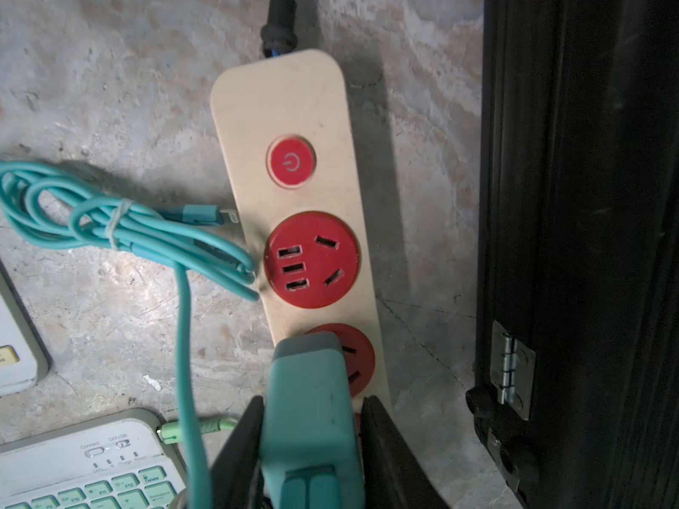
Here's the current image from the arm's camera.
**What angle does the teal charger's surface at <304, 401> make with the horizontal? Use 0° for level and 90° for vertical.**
83 degrees.

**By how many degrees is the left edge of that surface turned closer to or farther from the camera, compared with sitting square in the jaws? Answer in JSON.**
{"direction": "farther", "degrees": 7}

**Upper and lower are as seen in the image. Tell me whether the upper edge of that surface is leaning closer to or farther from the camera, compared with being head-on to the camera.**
Farther.

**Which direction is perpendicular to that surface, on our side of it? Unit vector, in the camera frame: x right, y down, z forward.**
(-0.06, -0.90, -0.44)

